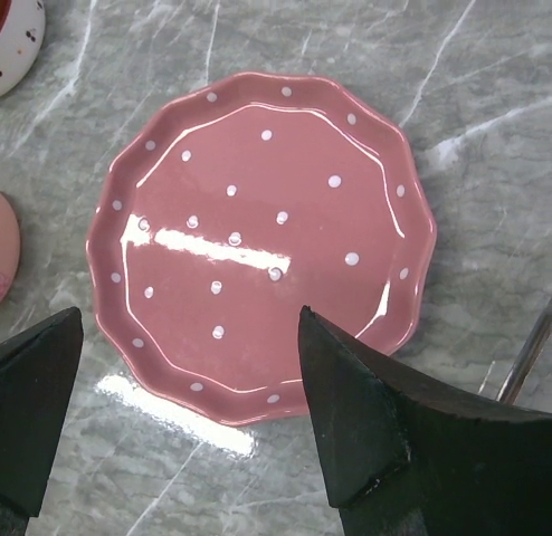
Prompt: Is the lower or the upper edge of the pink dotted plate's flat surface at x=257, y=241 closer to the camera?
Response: Lower

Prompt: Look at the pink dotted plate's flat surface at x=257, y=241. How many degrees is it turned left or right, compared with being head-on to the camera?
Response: 15 degrees left

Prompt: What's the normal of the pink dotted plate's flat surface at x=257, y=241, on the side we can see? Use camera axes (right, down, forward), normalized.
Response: (-0.22, -0.14, -0.97)

